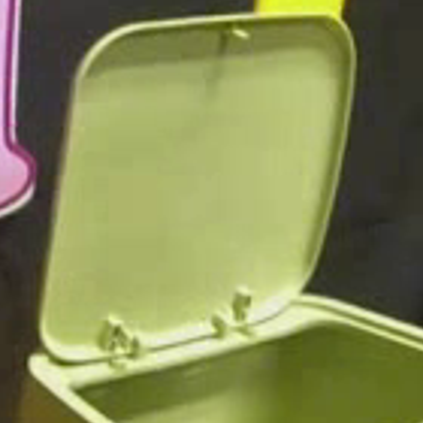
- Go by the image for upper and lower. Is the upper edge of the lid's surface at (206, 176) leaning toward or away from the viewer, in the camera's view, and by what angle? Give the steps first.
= Normal (right, down, forward): x=0.59, y=0.29, z=-0.75
Result: 18 degrees toward the viewer
